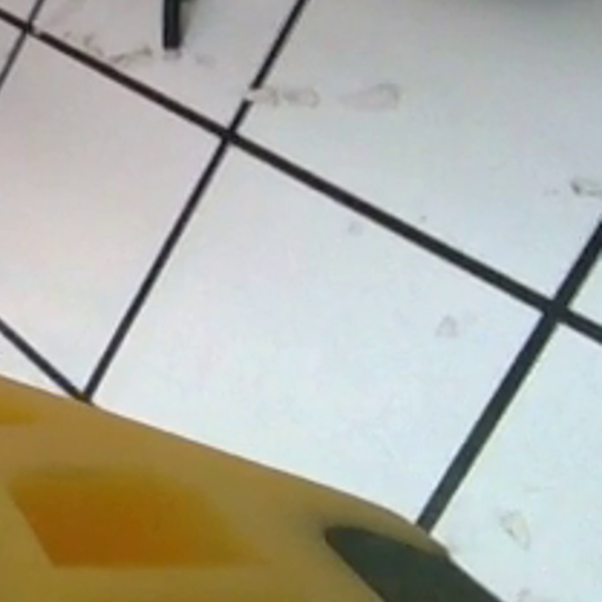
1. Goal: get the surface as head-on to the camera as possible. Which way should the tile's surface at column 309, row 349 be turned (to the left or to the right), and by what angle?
Turn it 29 degrees right.
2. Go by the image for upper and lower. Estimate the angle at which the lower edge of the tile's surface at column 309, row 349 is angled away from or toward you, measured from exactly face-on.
7 degrees toward.
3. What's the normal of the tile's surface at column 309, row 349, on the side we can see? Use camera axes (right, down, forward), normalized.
x=-0.49, y=-0.13, z=-0.86
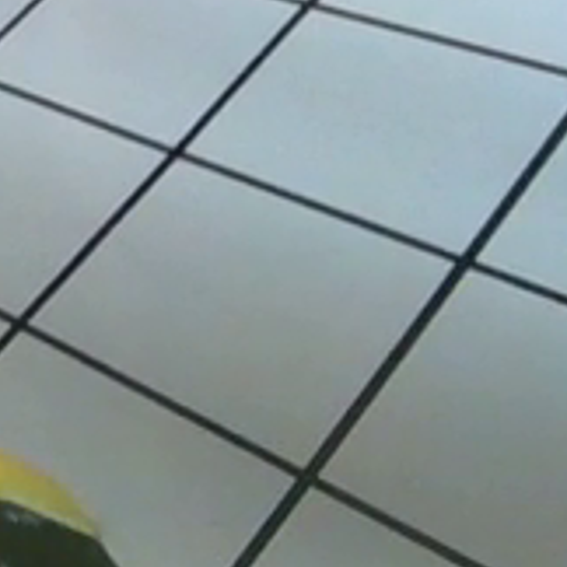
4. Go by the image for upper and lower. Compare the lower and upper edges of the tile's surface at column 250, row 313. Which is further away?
Upper.
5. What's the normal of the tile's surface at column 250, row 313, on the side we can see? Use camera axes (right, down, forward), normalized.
x=-0.05, y=-0.67, z=-0.74
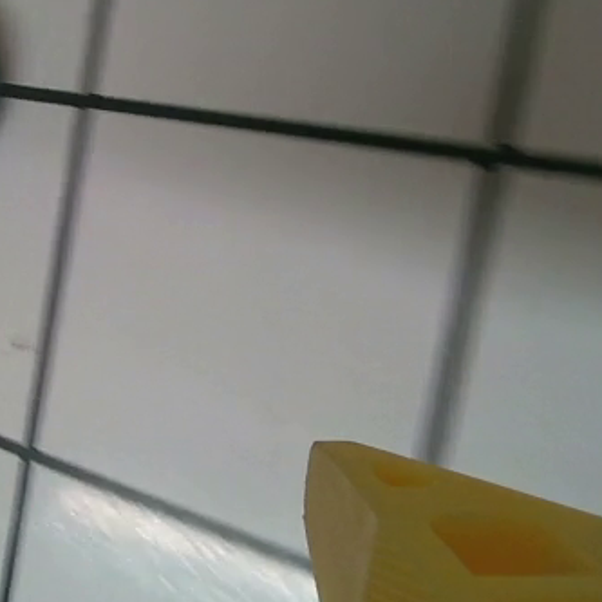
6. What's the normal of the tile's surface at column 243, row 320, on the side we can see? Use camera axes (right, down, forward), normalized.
x=-0.21, y=0.11, z=-0.97
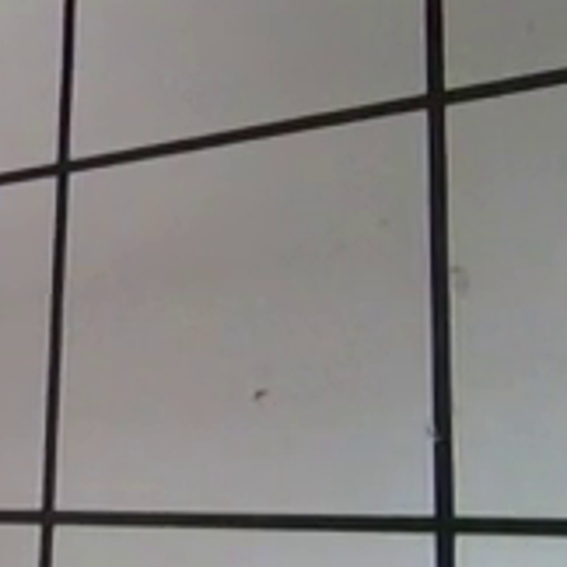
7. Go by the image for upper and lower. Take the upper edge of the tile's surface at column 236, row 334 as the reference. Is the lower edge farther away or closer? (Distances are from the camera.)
Closer.
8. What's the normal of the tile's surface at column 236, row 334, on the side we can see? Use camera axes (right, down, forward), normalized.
x=-0.40, y=-0.24, z=-0.89
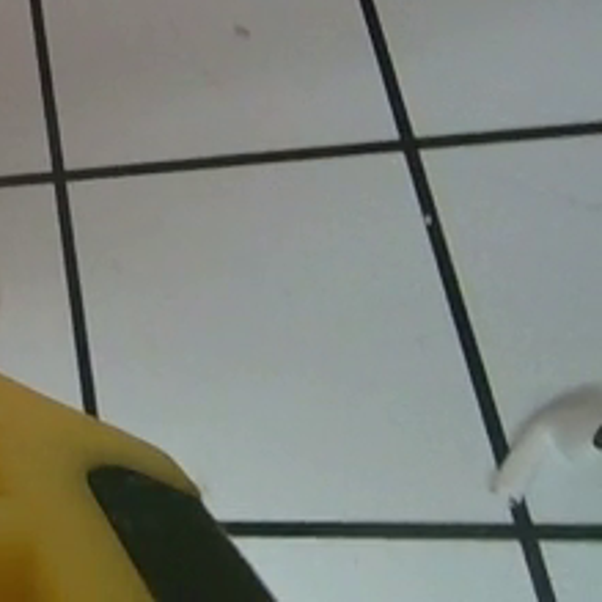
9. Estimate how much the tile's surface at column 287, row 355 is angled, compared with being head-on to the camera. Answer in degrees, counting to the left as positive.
-5
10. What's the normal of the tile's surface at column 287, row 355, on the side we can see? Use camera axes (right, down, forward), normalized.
x=0.10, y=-0.18, z=-0.98
